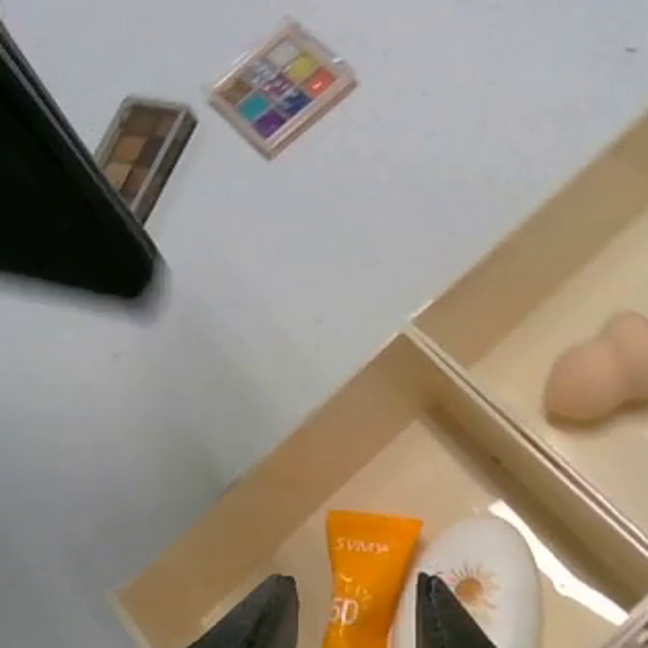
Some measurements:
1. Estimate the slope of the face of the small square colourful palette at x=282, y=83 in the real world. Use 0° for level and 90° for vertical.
1 degree
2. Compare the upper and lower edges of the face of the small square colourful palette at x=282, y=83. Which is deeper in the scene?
The upper edge
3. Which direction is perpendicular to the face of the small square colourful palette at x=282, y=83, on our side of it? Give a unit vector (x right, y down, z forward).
(-0.33, -0.50, -0.80)
